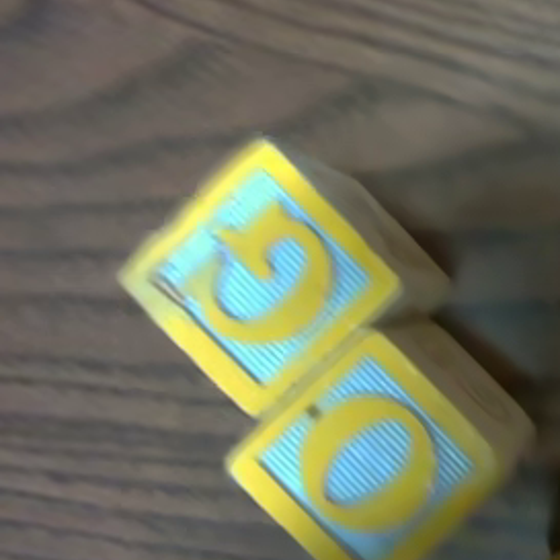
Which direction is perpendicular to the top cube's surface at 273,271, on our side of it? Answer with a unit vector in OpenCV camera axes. x=-0.46, y=-0.02, z=-0.89
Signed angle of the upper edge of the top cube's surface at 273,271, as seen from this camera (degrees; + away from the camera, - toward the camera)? 2
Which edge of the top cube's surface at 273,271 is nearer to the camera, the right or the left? the right edge
